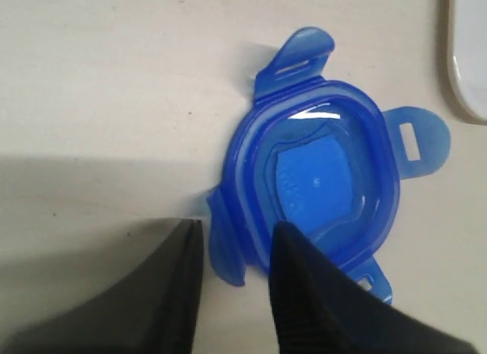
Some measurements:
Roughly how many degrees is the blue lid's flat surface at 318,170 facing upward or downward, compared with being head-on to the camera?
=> 3 degrees downward.
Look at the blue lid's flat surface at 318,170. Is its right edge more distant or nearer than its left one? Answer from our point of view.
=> More distant.
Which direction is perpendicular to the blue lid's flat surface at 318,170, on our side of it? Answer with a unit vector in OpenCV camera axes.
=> x=0.45, y=0.06, z=-0.89
